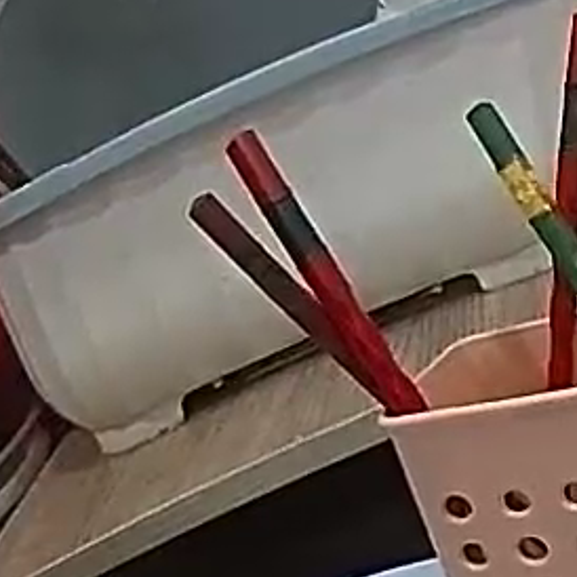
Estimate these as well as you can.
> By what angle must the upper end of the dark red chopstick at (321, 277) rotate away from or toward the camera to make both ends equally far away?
Turn it toward the camera by 1°.
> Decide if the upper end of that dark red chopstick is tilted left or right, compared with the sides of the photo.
Left.
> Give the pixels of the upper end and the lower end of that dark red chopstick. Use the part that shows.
(238, 132) and (410, 419)
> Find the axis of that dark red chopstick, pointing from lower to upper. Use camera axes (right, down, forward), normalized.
(-0.57, -0.82, 0.03)
